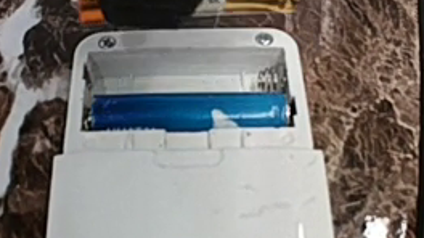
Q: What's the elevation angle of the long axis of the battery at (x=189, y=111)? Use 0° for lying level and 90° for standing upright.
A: 2 degrees
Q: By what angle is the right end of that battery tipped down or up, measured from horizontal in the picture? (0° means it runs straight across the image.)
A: 1 degree up
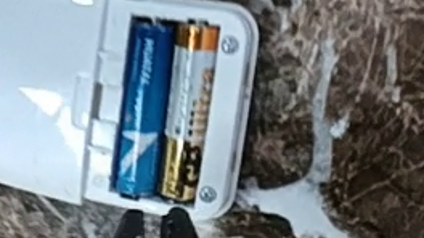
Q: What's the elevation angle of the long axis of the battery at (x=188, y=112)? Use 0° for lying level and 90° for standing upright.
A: 3 degrees
